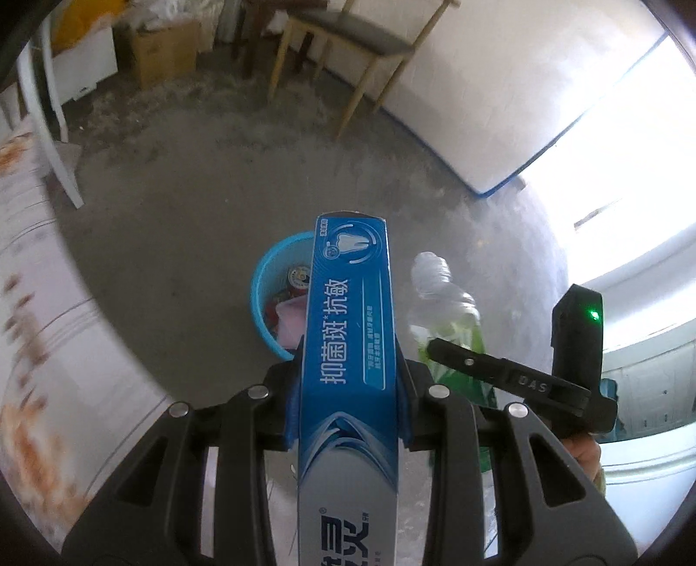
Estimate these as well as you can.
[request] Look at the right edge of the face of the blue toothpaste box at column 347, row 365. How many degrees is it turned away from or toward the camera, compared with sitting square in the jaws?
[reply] away by 1°
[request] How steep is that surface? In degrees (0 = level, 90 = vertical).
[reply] 22°
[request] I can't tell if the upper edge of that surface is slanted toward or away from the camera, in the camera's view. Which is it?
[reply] away
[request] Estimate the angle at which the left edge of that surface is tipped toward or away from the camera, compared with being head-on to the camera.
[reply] toward by 1°
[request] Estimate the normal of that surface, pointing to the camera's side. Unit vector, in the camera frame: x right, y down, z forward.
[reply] (0.02, -0.50, -0.87)
